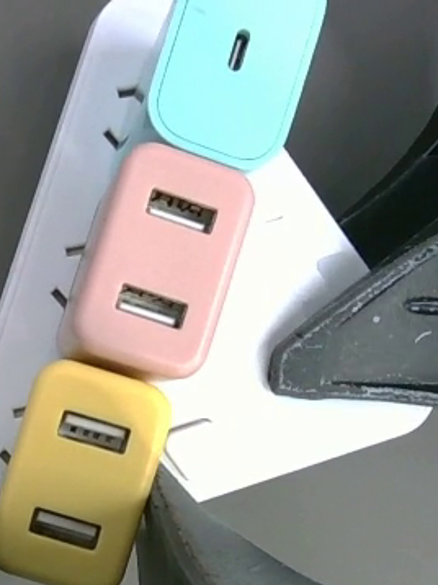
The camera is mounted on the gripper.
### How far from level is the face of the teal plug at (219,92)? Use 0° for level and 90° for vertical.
16°.

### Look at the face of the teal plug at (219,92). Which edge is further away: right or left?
Right.

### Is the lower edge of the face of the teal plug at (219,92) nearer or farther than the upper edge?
Nearer.

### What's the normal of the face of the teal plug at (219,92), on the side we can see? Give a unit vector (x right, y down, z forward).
(0.28, -0.24, -0.93)

